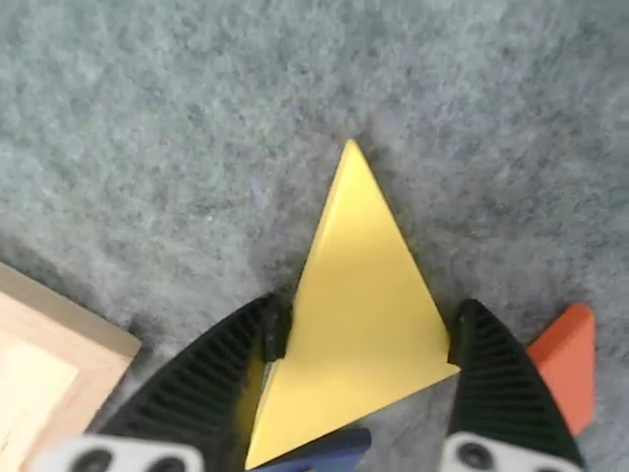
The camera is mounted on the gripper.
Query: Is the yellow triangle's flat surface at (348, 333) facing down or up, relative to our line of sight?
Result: down
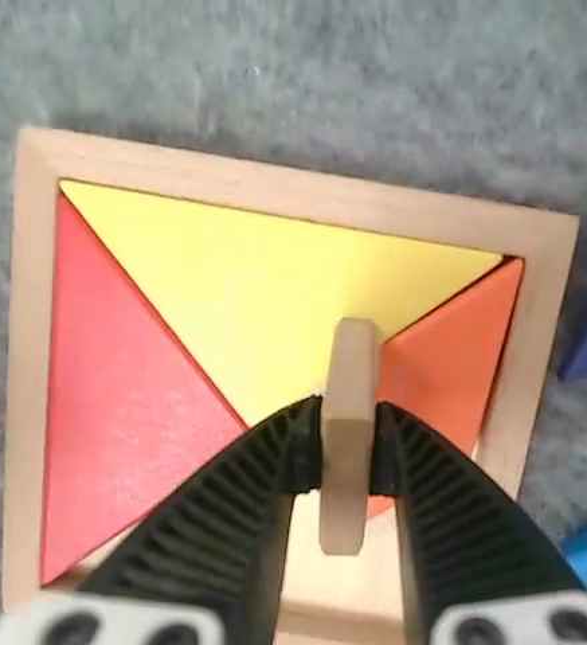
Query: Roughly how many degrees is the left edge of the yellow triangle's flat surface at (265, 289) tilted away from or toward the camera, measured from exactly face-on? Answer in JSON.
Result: {"direction": "away", "degrees": 15}
